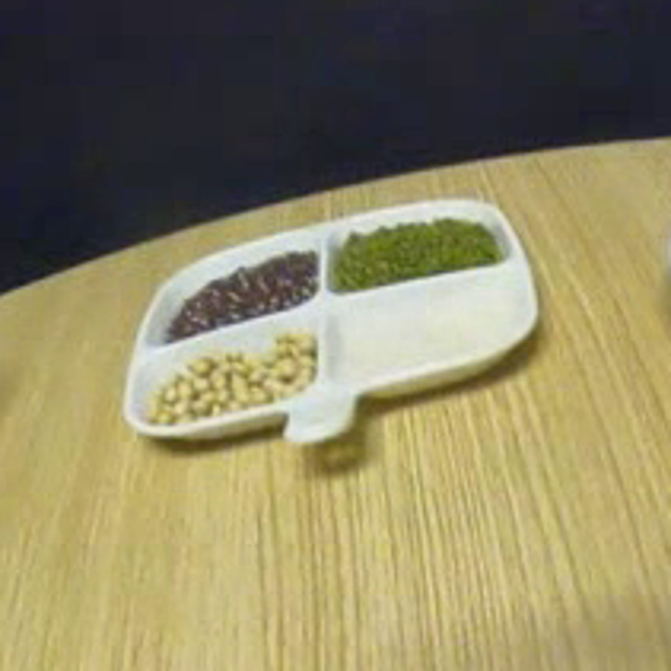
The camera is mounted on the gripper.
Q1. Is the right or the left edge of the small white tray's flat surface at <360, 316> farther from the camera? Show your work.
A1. Normal (right, down, forward): (-0.31, -0.81, -0.49)
Result: left

